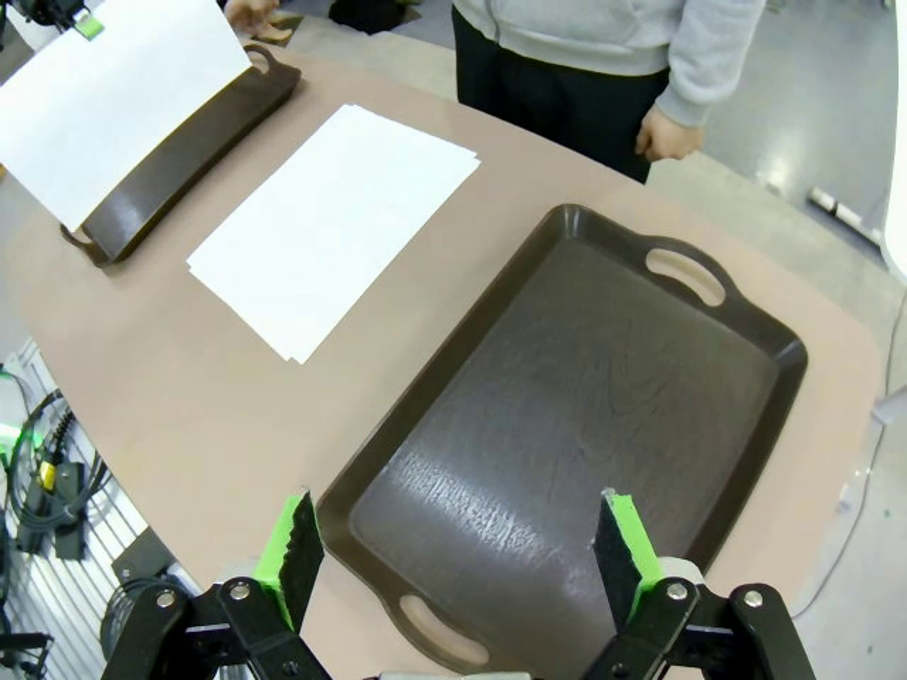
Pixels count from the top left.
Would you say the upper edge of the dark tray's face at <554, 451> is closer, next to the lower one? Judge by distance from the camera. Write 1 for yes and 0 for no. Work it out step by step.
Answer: Normal (right, down, forward): x=-0.13, y=-0.40, z=-0.91
Result: 0
